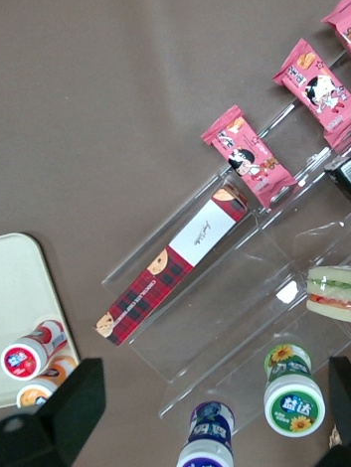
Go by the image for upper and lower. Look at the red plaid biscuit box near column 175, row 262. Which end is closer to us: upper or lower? Upper.
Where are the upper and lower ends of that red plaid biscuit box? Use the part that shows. column 238, row 191 and column 106, row 339
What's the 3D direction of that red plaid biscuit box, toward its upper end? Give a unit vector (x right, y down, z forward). [0.62, -0.72, -0.30]
